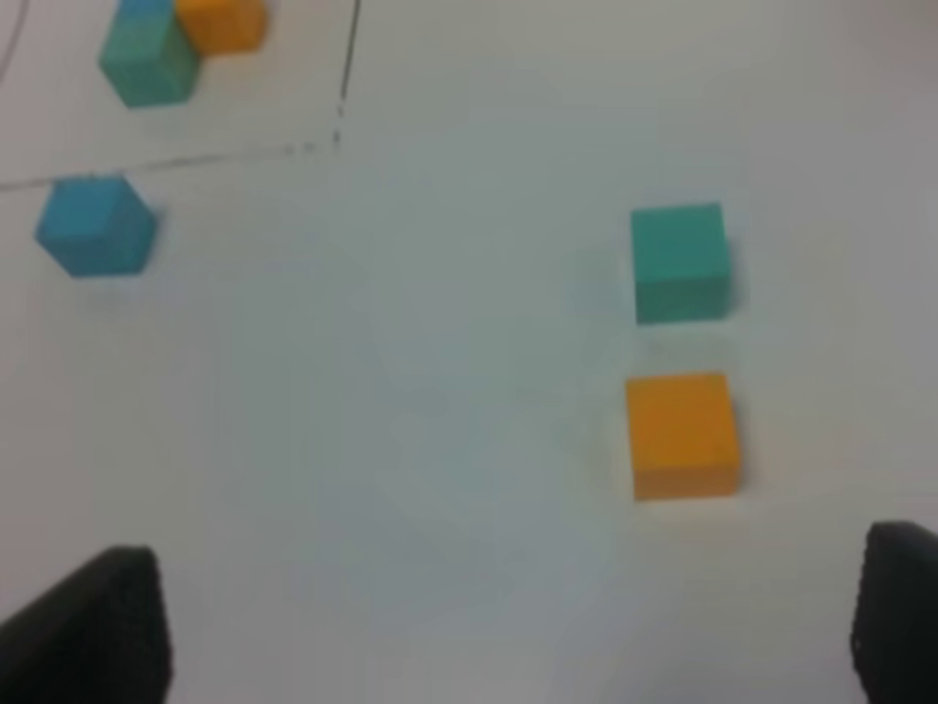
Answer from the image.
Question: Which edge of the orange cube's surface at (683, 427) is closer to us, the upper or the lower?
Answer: lower

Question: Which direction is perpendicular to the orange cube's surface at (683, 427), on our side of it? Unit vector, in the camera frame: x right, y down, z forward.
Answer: [-0.17, -0.47, -0.87]

